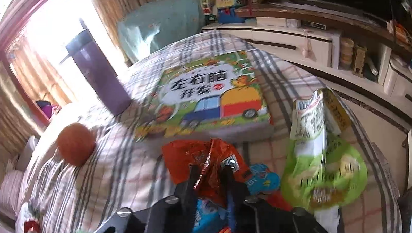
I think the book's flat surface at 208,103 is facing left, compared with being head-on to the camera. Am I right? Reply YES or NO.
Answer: YES
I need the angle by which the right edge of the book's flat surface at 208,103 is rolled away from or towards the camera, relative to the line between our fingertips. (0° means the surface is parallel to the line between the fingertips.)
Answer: towards by 16 degrees
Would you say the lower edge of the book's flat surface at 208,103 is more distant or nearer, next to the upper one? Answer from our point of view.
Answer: nearer
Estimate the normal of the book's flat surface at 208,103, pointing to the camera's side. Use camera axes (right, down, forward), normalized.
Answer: [-0.28, -0.68, -0.67]
